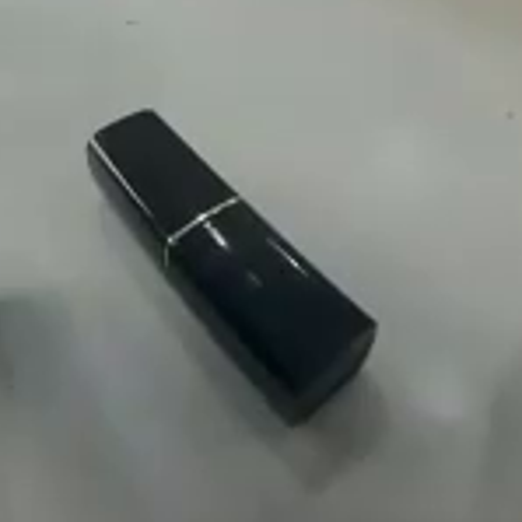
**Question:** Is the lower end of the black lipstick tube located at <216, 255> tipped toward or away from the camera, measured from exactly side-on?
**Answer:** Toward.

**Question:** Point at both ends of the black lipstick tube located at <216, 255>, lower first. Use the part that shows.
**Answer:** <339, 389> and <110, 120>

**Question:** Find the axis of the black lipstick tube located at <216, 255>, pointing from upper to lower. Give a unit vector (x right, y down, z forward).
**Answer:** [0.63, 0.68, -0.37]

